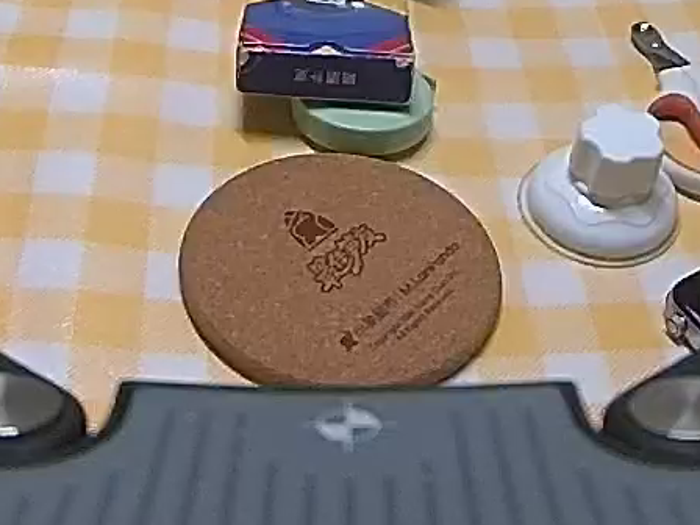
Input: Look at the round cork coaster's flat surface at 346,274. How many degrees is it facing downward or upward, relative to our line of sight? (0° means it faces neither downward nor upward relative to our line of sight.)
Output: 39 deg up
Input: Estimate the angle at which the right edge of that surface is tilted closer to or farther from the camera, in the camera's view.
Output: 7 deg farther
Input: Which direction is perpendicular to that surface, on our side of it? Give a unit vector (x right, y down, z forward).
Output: [0.10, -0.64, -0.77]
